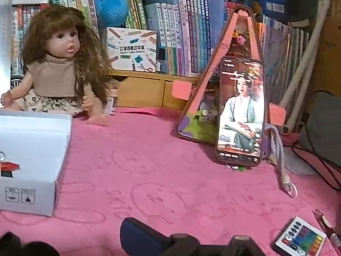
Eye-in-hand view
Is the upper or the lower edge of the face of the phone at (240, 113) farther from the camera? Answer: Upper.
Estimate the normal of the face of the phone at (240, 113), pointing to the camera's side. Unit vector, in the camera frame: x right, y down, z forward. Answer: x=-0.03, y=-0.18, z=-0.98
